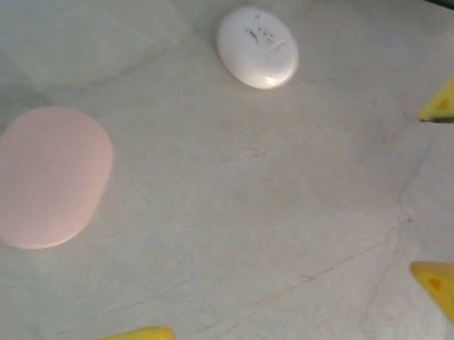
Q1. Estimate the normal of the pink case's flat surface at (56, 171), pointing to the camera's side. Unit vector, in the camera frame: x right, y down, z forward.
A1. x=0.42, y=-0.19, z=-0.89

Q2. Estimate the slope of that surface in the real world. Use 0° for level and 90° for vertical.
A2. 2°.

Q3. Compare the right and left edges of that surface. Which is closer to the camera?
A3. The left edge.

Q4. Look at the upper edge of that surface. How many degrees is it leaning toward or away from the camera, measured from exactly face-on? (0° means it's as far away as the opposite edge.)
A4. Away from the camera by 11°.

